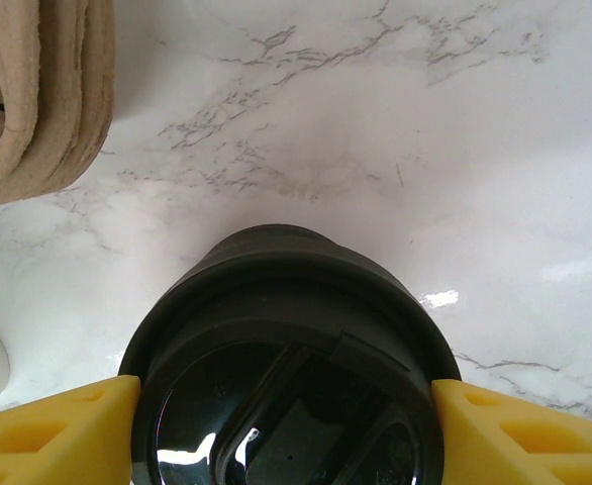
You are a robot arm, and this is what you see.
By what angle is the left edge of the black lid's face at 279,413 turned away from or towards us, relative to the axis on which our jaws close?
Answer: 3° away from us
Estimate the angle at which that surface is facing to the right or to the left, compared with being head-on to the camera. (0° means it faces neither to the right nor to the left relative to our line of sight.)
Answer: 5° to the left
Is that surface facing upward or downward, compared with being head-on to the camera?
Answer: downward
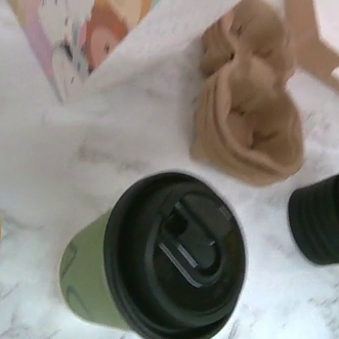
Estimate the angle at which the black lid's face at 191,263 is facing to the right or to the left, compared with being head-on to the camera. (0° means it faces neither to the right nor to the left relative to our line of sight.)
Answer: 38° to the right
